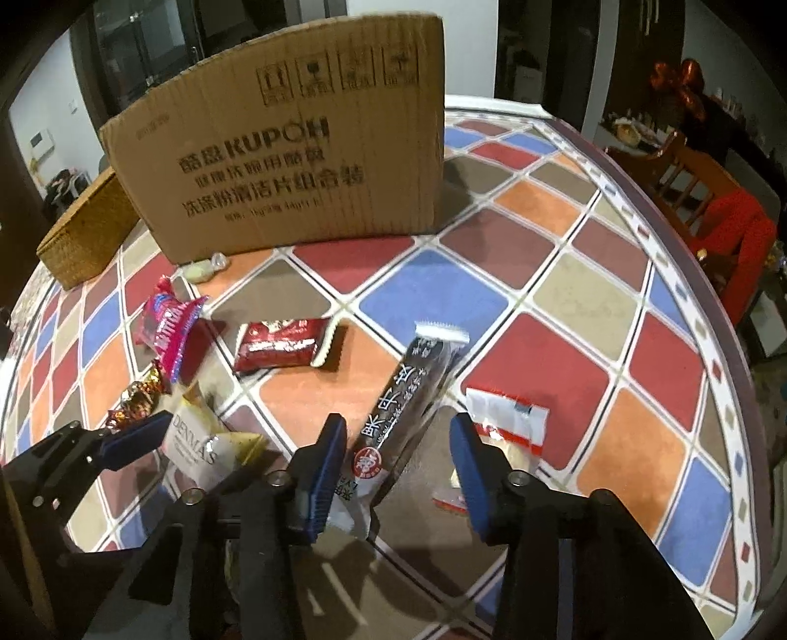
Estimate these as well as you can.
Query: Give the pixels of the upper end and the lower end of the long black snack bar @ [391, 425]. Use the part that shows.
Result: [446, 321] and [333, 525]
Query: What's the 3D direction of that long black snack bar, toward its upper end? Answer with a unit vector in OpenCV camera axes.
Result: x=0.47, y=-0.76, z=0.45
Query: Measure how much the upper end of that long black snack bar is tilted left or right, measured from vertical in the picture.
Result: Right by 29°
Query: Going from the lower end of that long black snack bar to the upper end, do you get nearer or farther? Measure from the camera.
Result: Farther
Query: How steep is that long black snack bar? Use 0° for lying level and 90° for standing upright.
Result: 2°
